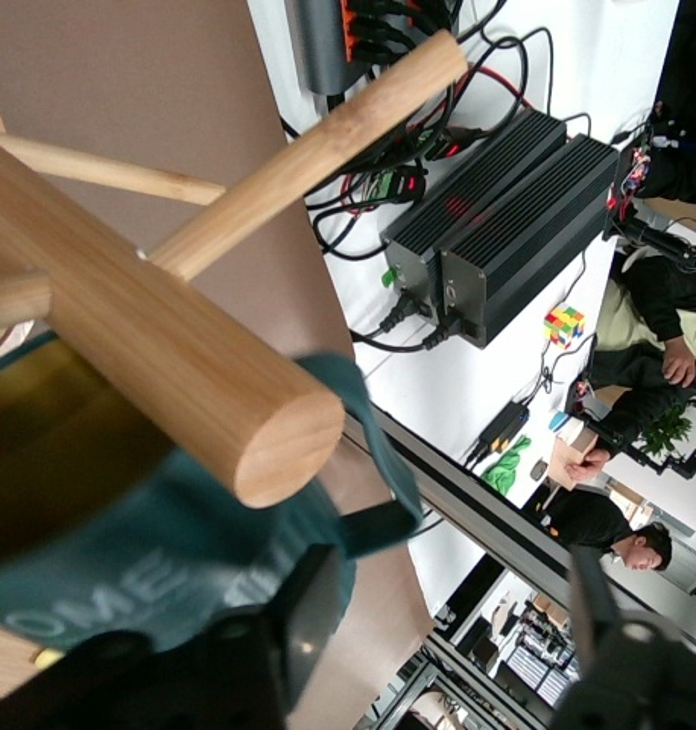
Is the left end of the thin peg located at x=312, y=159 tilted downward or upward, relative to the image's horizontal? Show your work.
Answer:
Ends: left x=161, y=271; right x=461, y=49
Result: Downward.
